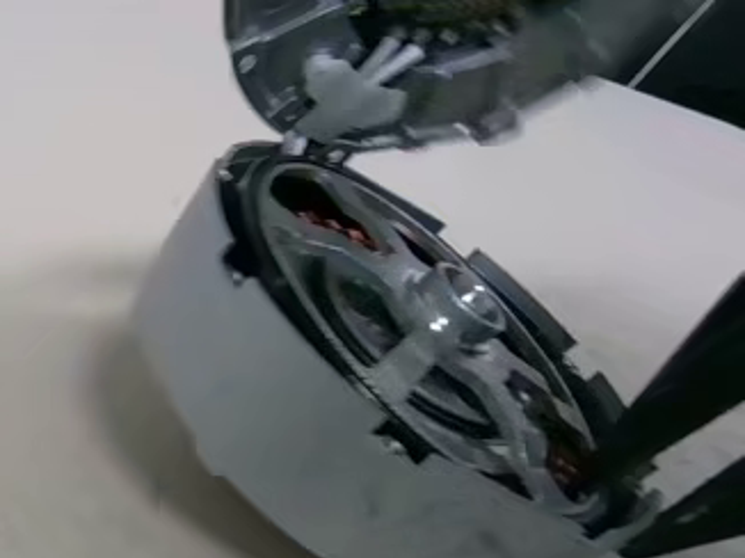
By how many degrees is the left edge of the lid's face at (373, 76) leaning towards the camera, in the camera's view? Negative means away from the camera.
-2
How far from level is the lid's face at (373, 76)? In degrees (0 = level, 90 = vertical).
70°.
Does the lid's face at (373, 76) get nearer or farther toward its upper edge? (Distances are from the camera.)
Nearer.
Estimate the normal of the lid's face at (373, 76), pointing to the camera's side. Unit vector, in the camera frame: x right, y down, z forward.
x=-0.05, y=0.65, z=-0.76
